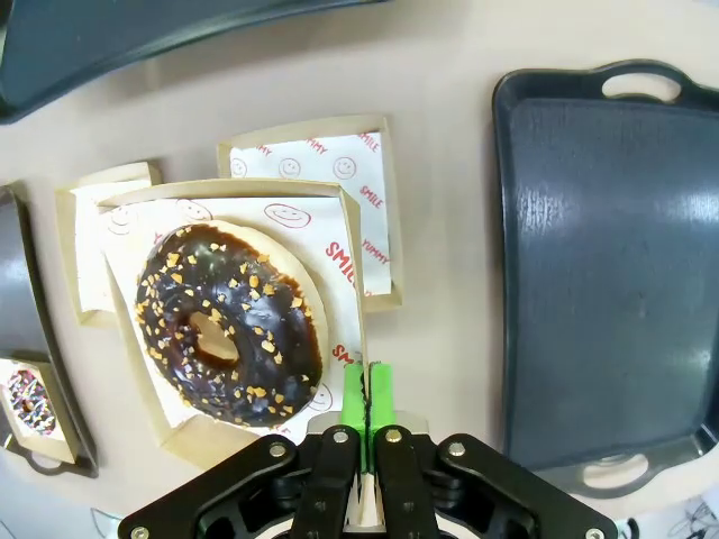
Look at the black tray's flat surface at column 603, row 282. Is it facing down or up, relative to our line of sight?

down

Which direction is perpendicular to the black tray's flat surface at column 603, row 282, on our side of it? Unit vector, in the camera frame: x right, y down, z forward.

x=-0.10, y=0.22, z=-0.97

